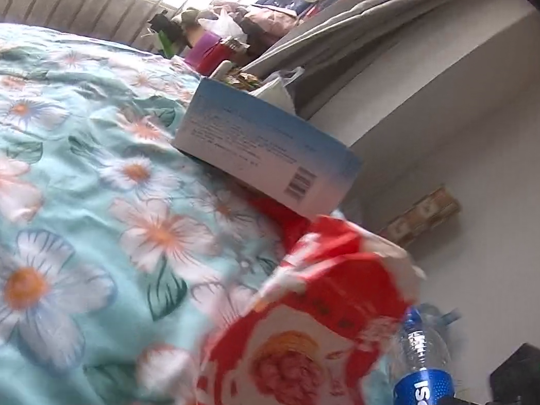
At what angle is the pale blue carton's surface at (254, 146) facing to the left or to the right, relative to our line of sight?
11° to the left.
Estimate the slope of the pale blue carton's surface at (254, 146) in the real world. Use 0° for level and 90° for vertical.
82°.
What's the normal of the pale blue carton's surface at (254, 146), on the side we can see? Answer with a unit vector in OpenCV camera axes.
(-0.15, 0.16, -0.97)
